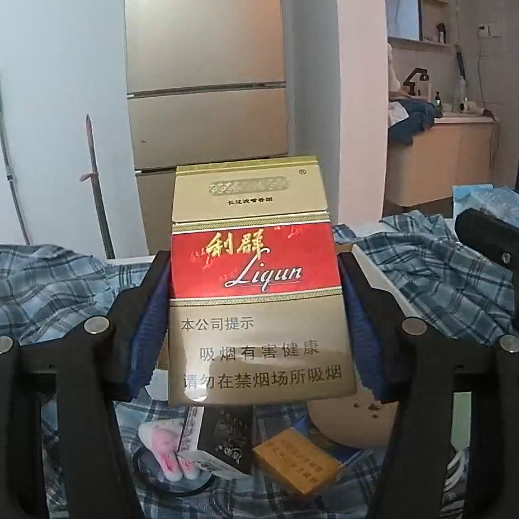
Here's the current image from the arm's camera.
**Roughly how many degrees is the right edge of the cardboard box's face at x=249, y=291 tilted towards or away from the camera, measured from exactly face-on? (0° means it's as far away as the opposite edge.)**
4 degrees towards

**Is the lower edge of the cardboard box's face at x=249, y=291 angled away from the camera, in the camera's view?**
No

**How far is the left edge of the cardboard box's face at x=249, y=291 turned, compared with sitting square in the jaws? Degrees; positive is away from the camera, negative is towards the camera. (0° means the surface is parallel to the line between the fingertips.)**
4

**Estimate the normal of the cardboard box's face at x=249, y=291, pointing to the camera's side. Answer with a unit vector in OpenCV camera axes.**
[-0.04, -0.31, -0.95]

